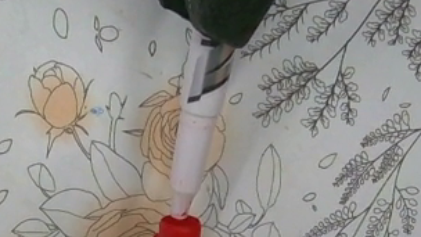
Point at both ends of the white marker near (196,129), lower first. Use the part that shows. (177,217) and (215,37)
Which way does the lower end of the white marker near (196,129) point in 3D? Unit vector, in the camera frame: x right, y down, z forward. [-0.20, 0.90, 0.40]
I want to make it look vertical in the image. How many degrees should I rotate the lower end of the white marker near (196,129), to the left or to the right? turn it right by 12°
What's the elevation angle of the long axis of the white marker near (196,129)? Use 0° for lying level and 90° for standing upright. 26°
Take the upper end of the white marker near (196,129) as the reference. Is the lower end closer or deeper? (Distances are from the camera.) deeper
